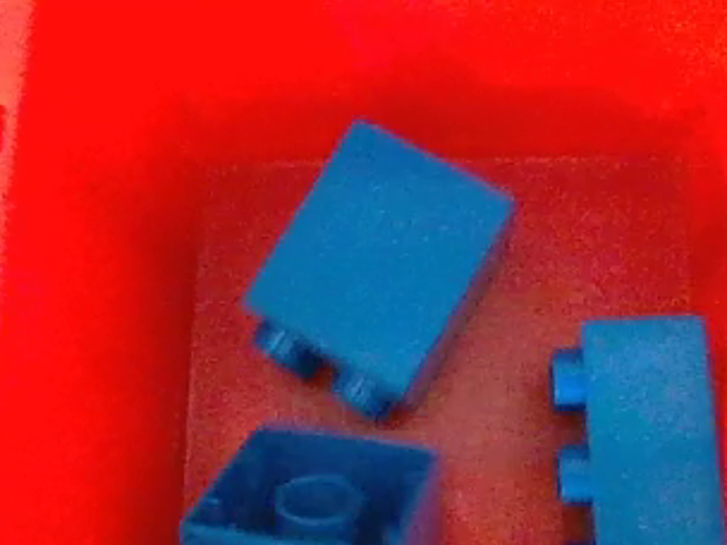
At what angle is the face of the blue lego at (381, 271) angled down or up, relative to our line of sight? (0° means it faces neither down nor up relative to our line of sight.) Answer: up by 14 degrees
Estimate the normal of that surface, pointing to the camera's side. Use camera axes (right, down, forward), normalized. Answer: (-0.08, -0.24, -0.97)
